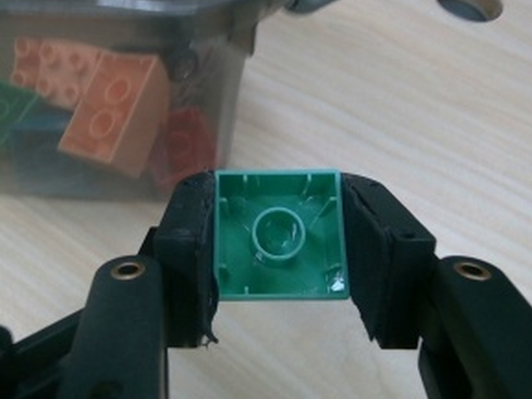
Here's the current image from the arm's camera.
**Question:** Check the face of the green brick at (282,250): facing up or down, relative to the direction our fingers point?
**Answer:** up

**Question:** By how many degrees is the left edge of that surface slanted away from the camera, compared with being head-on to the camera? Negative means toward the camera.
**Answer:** -3

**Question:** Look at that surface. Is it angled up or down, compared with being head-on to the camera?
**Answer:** up

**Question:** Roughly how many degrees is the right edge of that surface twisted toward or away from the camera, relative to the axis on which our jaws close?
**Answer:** toward the camera by 3 degrees

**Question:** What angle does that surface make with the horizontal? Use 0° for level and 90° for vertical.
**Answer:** 6 degrees

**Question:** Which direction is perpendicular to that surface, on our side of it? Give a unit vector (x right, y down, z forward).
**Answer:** (0.02, -0.37, -0.93)

